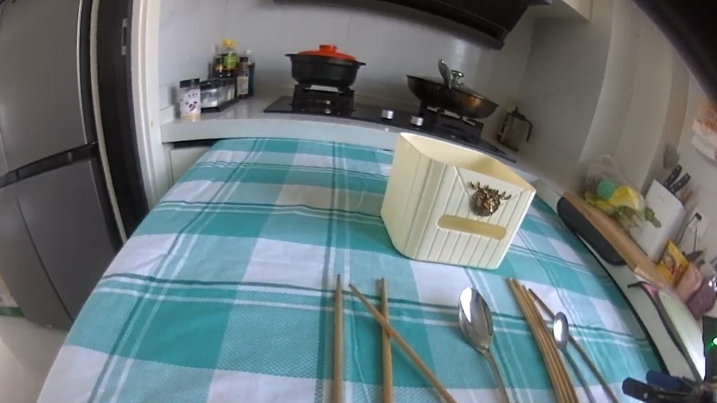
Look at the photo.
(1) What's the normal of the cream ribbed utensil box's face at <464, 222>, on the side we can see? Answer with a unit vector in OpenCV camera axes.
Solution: x=0.12, y=0.45, z=-0.88
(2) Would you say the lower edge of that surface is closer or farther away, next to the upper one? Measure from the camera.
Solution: Farther away.
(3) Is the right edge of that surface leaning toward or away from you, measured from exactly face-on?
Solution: Away.
